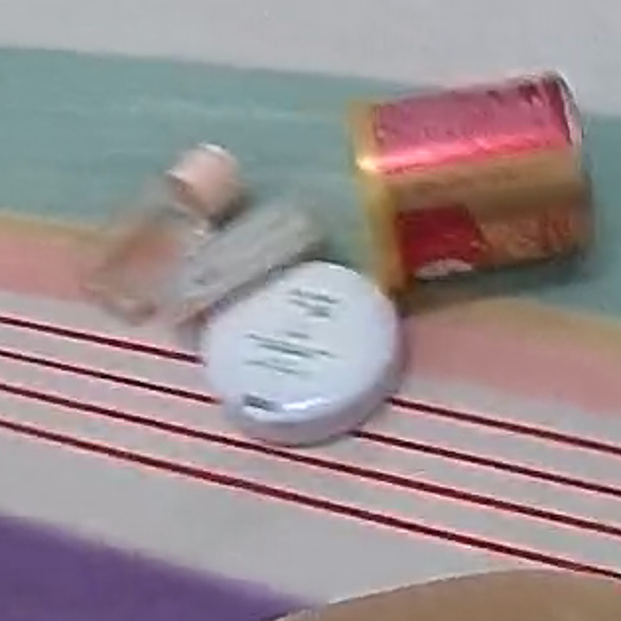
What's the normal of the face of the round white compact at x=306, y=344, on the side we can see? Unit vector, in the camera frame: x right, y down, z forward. [-0.17, -0.60, -0.78]
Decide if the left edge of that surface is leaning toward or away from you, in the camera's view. away
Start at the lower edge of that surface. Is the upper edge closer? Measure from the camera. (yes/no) no
